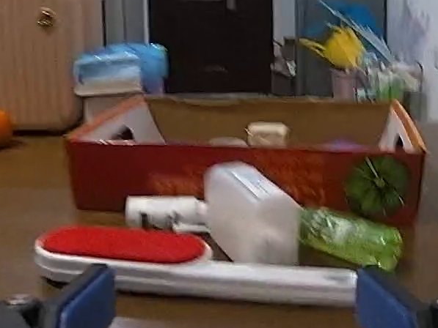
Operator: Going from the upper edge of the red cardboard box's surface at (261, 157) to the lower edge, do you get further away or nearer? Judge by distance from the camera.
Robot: Further away
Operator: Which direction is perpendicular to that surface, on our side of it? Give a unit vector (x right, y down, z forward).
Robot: (-0.19, 0.33, -0.92)
